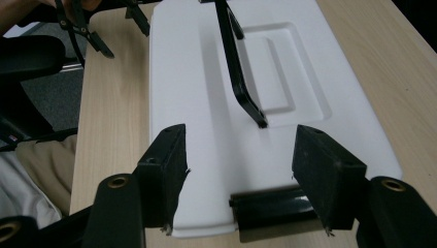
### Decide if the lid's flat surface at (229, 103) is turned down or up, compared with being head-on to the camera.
Up.

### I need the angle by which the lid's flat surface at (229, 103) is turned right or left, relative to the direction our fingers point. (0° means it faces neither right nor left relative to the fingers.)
Left by 3 degrees.

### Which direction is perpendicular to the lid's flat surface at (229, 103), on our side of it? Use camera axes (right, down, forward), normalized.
[-0.03, -0.46, -0.89]

